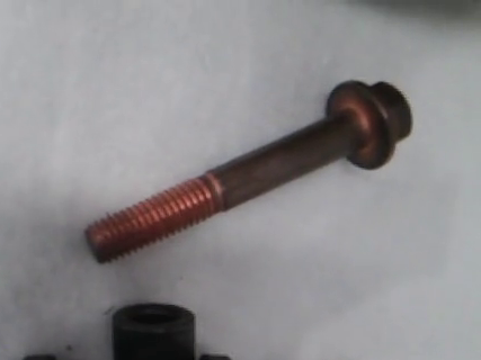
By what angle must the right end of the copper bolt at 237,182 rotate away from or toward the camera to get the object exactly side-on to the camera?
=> Turn it 24 deg toward the camera.
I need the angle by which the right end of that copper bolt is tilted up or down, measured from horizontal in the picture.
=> 24 deg up.
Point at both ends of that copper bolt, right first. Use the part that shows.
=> 408,104 and 90,248
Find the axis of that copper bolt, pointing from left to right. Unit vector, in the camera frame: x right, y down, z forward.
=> [0.84, -0.38, 0.39]
